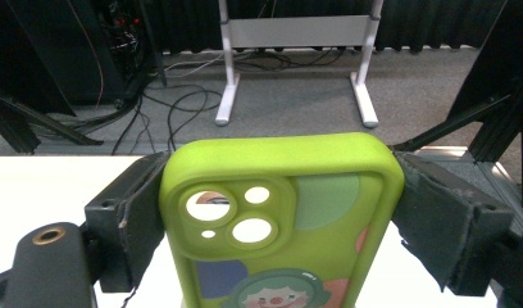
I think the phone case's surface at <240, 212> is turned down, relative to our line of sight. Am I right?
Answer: yes
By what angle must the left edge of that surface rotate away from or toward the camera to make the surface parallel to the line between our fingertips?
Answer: turn it away from the camera by 5 deg
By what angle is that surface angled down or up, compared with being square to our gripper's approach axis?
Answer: down by 12 deg
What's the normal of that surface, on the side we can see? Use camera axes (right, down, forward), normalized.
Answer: [0.12, 0.50, -0.86]
